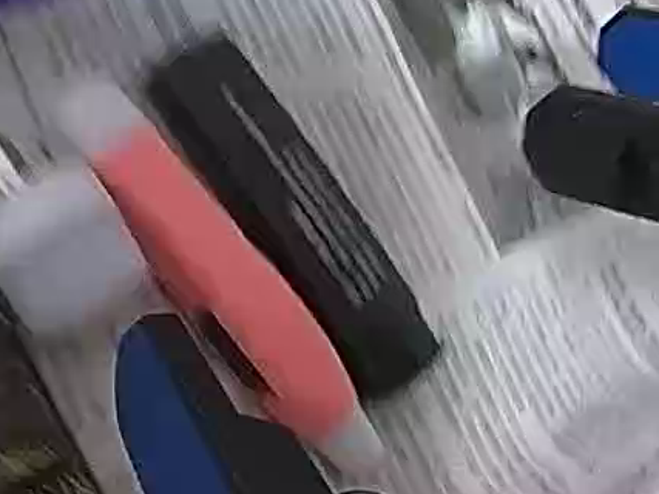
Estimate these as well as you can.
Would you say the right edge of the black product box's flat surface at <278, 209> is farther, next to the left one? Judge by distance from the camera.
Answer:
Yes.
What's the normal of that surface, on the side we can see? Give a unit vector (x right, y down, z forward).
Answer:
x=0.48, y=-0.36, z=-0.80
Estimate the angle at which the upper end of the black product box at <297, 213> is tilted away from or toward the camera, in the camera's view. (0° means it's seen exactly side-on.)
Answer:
Away from the camera by 3 degrees.
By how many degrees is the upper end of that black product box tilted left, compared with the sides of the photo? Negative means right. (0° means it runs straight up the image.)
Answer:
36
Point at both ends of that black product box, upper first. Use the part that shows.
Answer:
<173, 52> and <414, 378>
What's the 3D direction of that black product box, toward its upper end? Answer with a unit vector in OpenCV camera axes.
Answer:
x=-0.61, y=-0.79, z=0.01
